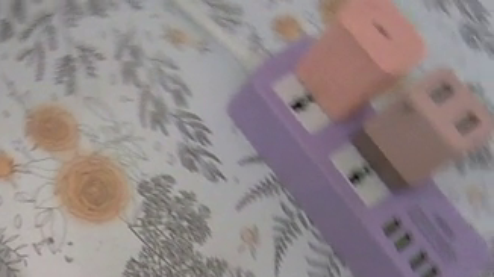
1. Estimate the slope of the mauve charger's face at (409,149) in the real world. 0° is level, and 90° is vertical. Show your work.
Normal (right, down, forward): [-0.70, 0.43, -0.56]
Up: [0.40, -0.47, -0.79]
Result: 88 degrees
